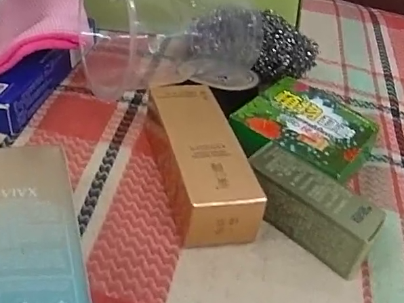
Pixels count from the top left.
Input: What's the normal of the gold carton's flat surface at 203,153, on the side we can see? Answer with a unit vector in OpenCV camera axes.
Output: [0.10, -0.77, -0.63]
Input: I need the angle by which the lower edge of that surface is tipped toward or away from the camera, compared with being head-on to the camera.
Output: 51 degrees toward the camera
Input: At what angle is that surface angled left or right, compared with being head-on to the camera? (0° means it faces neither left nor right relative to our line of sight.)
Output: 10 degrees right
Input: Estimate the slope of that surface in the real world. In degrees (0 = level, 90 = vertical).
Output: 1 degree
